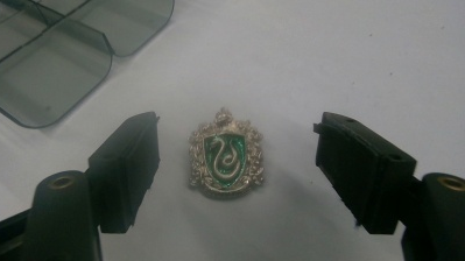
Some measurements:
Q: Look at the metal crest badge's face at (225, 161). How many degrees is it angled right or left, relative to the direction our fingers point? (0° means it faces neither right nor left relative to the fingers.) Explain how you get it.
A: Normal (right, down, forward): x=0.00, y=-0.35, z=-0.94
Fingers: x=-0.06, y=-0.34, z=0.94
Result: left by 5 degrees
